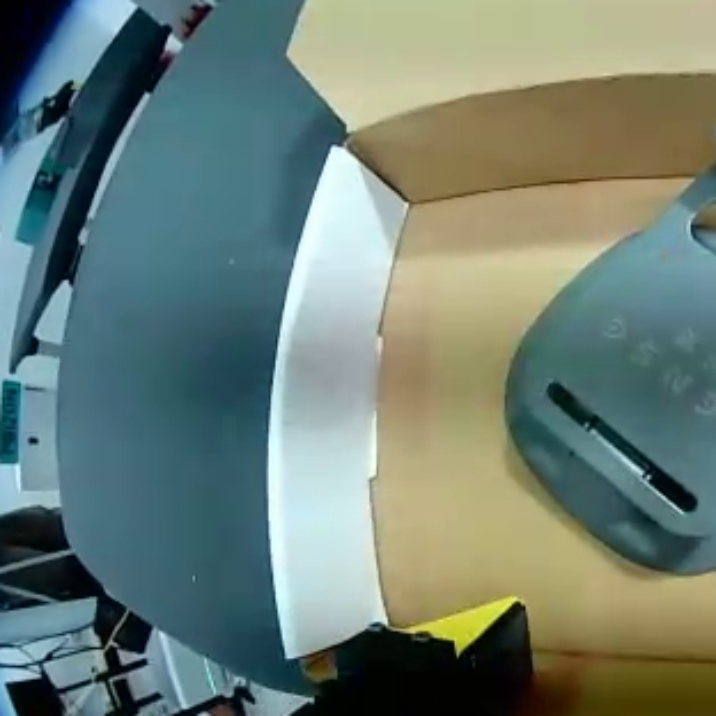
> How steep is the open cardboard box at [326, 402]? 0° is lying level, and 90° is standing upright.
2 degrees.
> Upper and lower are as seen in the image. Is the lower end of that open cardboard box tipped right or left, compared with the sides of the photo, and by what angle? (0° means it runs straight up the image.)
3 degrees left.
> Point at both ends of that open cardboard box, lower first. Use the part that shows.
[345, 653] and [372, 154]
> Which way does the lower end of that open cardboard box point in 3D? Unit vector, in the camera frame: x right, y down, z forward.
(-0.08, 0.99, -0.15)
